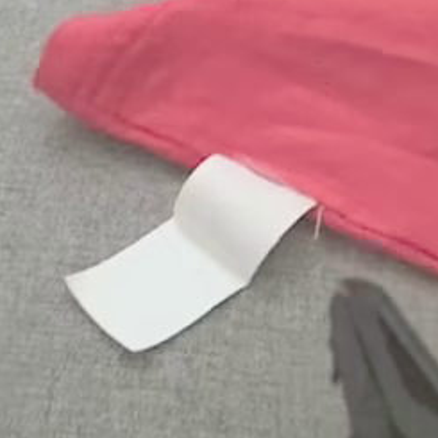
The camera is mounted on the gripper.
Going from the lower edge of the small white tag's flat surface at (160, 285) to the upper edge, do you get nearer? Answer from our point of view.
No
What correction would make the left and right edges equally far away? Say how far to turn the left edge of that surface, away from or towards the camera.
Turn it 7 degrees away from the camera
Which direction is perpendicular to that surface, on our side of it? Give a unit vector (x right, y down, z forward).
(0.14, -0.69, -0.71)
